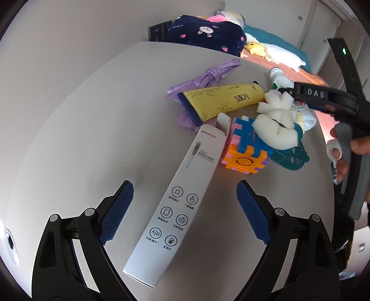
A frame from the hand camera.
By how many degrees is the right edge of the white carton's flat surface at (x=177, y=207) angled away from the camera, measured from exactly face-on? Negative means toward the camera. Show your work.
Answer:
Normal (right, down, forward): [0.11, -0.47, -0.88]
Result: 4
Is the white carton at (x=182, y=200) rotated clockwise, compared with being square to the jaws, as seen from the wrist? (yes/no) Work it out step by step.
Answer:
Ends: upper (x=222, y=112); lower (x=138, y=281)
Axis, lower to upper (right, down, forward): [0.42, -0.78, 0.47]
Fingers: [-0.01, -0.29, 0.96]
Result: yes
